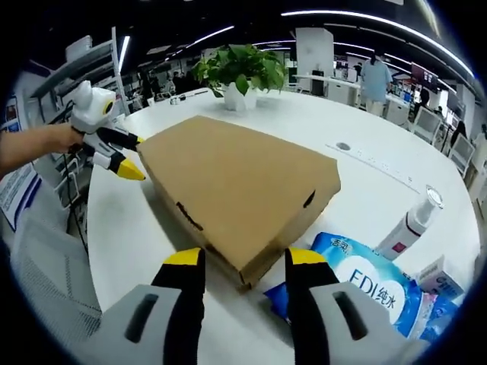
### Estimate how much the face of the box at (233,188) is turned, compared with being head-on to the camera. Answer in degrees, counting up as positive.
46

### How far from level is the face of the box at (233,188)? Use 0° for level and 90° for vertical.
1°

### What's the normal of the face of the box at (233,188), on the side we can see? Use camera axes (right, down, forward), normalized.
[-0.09, -0.74, -0.67]

